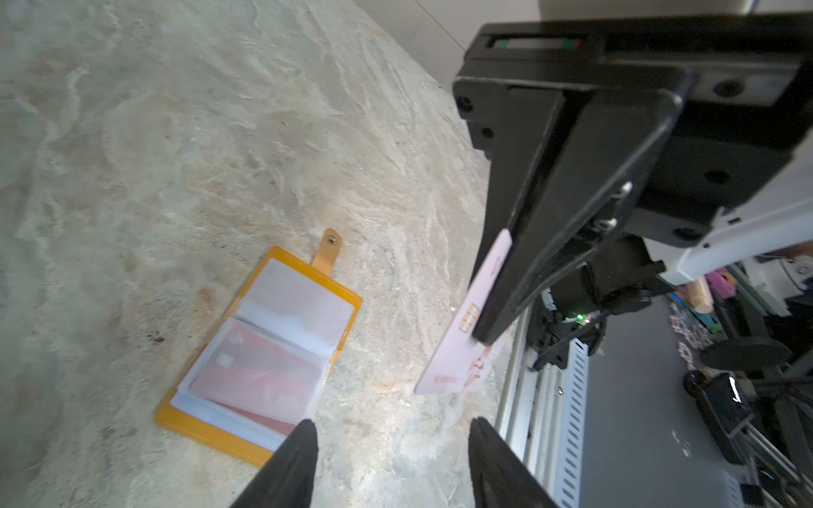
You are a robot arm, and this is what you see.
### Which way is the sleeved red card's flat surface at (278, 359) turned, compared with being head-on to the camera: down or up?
up

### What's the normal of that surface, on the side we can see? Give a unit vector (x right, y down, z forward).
x=0.48, y=-0.44, z=-0.76

